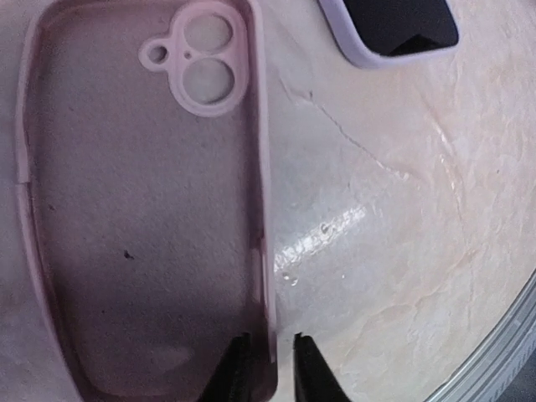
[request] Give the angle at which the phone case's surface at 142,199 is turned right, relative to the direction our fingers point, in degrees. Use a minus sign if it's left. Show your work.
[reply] Normal (right, down, forward): (0.31, 0.09, -0.95)
Fingers: (0.00, -0.44, 0.90)
Result: 19
